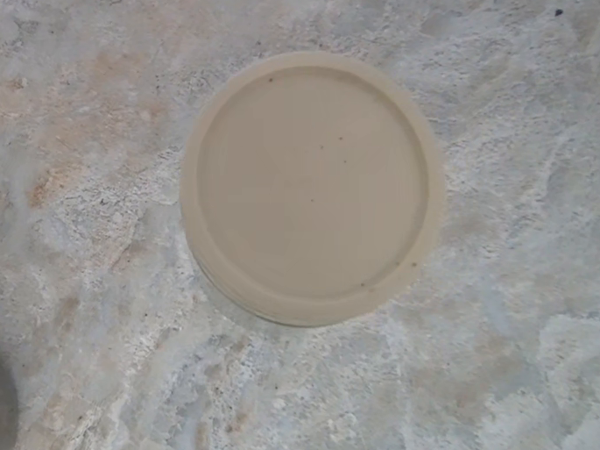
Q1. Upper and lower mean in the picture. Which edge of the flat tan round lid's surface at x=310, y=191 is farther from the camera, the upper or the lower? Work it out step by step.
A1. Normal (right, down, forward): x=0.13, y=-0.19, z=-0.97
Result: The upper edge

